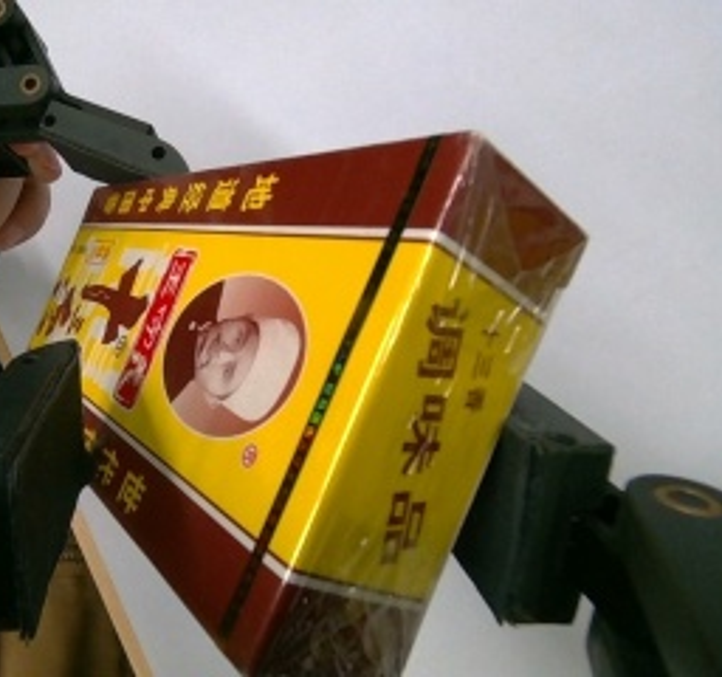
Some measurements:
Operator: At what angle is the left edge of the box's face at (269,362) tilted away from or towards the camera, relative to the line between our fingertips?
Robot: 53° away from the camera
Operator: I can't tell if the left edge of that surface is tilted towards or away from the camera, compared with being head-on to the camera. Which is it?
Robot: away from the camera
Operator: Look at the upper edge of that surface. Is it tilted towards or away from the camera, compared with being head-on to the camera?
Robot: away from the camera
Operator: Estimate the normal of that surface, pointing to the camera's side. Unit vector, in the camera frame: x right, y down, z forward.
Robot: [-0.63, -0.33, -0.71]
